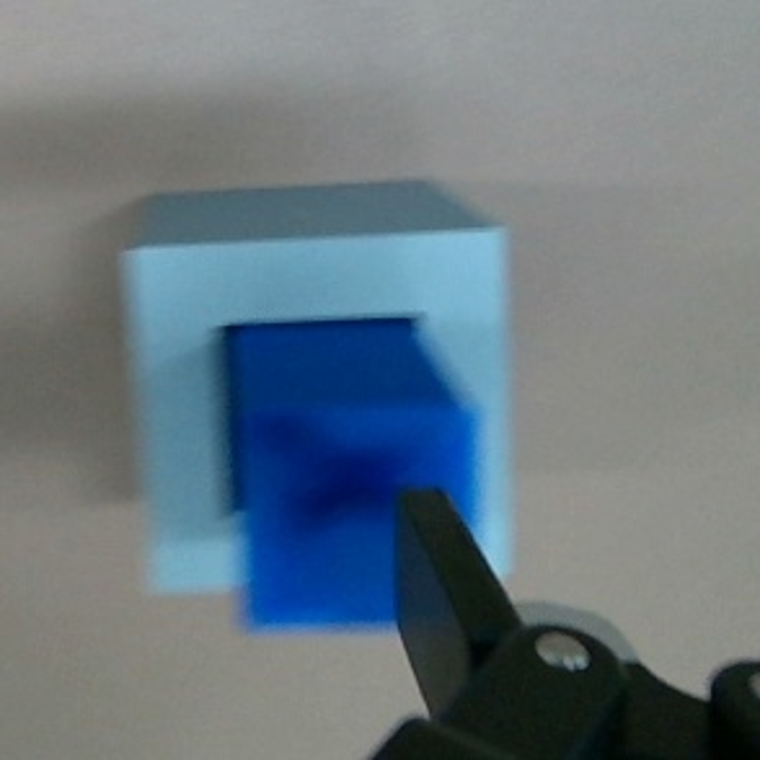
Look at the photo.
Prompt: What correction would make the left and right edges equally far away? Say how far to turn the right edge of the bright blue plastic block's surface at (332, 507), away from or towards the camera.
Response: Turn it towards the camera by 6°.

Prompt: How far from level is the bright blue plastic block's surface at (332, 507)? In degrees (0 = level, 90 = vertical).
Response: 7°.

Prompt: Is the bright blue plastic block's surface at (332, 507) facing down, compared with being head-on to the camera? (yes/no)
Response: Yes.

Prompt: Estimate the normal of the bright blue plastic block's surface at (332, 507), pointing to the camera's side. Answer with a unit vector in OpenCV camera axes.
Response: x=0.15, y=0.24, z=-0.96

